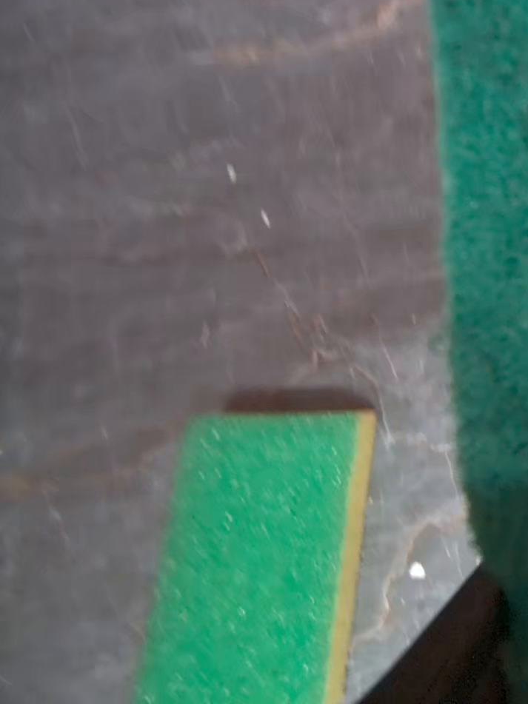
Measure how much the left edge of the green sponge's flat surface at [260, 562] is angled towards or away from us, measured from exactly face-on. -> 29 degrees away
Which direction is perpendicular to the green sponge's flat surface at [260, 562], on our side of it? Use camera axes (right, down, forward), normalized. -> [-0.51, -0.08, -0.86]
